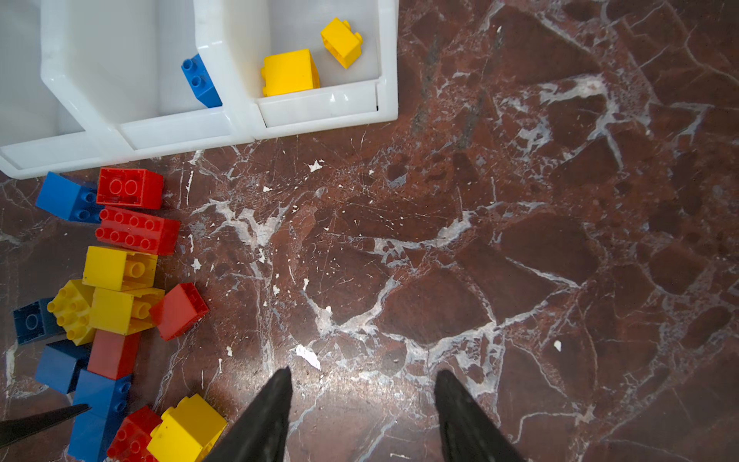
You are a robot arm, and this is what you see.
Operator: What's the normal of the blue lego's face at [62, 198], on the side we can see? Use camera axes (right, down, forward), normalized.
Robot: x=-0.09, y=-0.06, z=-0.99
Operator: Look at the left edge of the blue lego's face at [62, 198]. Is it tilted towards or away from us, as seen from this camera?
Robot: Away from us
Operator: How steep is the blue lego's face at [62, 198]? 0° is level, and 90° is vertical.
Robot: 1°
